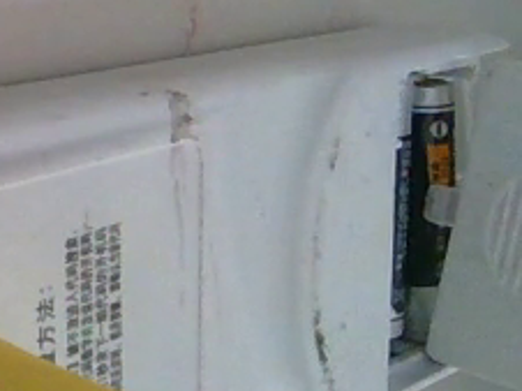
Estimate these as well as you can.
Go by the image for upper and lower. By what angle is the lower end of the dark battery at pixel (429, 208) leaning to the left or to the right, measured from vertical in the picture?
To the left by 4 degrees
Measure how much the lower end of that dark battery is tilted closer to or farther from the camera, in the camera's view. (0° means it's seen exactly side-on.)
Farther from the camera by 13 degrees
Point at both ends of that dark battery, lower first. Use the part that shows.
(419, 341) and (438, 78)
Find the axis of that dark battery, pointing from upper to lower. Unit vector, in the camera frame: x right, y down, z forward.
x=-0.09, y=0.97, z=0.24
